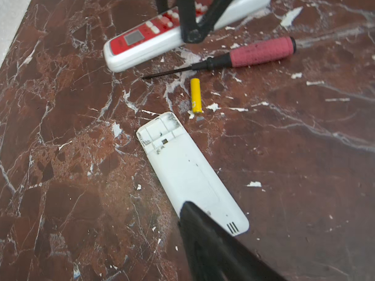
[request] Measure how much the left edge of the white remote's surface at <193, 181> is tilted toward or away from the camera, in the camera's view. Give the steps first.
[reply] Normal (right, down, forward): [-0.08, -0.27, -0.96]
Result: 4° away
